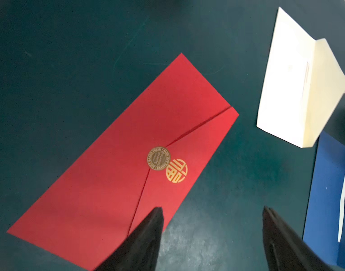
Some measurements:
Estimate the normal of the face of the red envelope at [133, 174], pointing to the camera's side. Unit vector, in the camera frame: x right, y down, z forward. x=0.17, y=-0.07, z=-0.98
